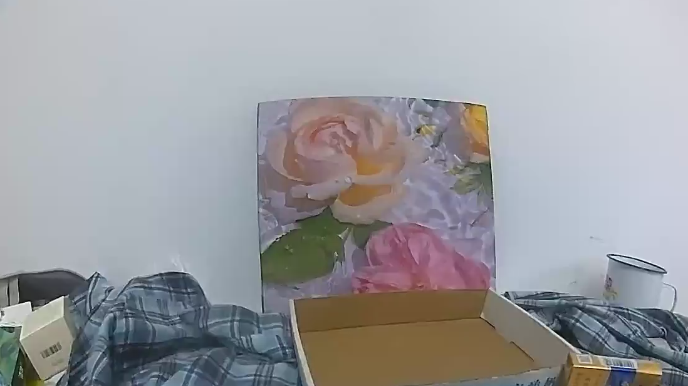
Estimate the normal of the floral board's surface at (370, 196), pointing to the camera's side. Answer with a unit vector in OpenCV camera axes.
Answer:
(0.04, -0.22, -0.98)
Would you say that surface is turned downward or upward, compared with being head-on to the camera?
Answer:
Up
